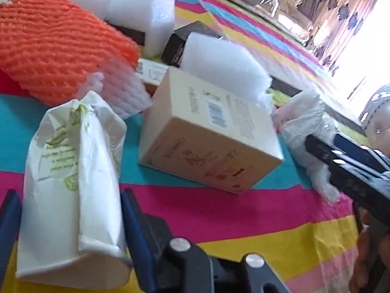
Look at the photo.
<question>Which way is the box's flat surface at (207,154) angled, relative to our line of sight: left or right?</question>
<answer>right</answer>
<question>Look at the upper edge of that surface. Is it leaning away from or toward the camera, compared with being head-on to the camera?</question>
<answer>toward</answer>
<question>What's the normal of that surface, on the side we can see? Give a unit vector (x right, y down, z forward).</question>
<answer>(0.08, 0.76, -0.64)</answer>
